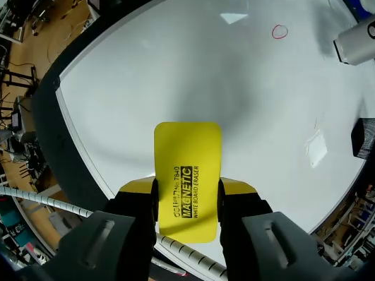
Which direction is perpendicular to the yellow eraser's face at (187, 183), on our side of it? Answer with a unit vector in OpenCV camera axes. (-0.03, 0.06, -1.00)
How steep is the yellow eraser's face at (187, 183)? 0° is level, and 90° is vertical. 6 degrees
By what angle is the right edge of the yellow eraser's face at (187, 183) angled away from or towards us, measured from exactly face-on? towards by 2 degrees
